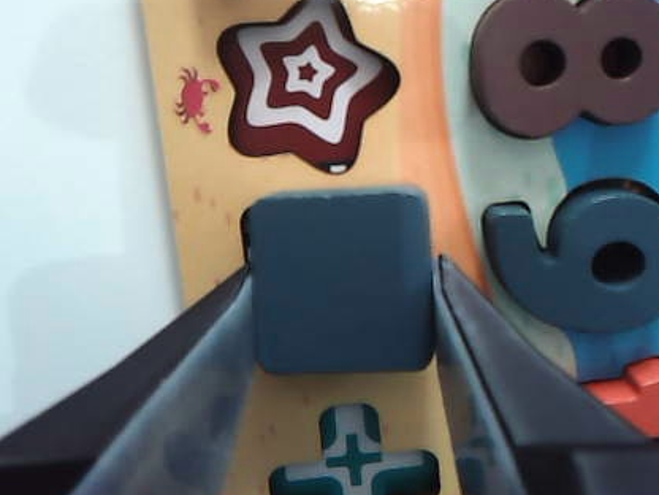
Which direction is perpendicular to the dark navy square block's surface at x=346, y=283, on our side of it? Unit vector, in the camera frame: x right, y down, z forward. x=-0.15, y=0.17, z=-0.97
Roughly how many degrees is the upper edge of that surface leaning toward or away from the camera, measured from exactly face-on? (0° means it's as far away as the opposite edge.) Toward the camera by 13 deg.
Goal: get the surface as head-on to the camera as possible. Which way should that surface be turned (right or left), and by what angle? Turn it right by 8 deg.
